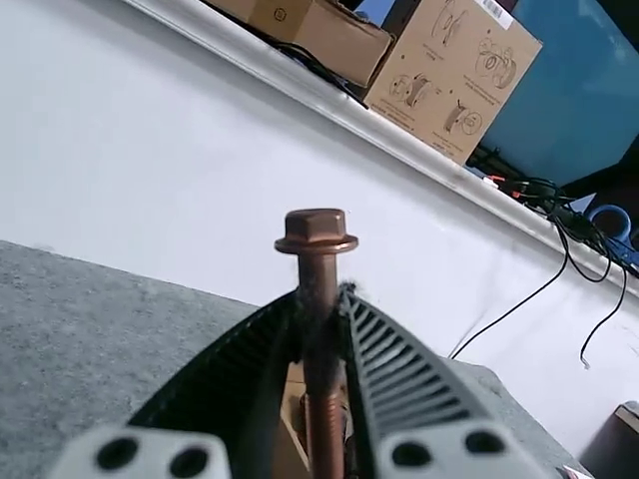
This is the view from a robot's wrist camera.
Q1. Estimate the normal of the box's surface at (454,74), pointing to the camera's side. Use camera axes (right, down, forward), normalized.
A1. (0.28, 0.43, -0.86)

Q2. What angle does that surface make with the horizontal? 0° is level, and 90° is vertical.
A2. 87 degrees

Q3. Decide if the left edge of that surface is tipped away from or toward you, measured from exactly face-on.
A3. toward

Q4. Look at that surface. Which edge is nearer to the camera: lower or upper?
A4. upper

